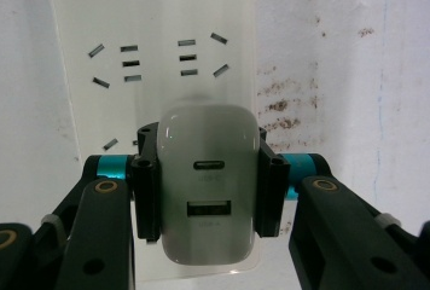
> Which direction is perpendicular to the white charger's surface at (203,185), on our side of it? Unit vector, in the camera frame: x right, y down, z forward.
(0.16, 0.12, -0.98)
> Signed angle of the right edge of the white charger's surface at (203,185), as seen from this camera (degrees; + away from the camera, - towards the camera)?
7
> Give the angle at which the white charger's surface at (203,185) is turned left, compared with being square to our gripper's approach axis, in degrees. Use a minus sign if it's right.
0
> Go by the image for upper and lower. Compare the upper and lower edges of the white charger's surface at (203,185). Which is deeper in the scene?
the lower edge
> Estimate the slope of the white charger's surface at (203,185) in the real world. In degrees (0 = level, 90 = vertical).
6°
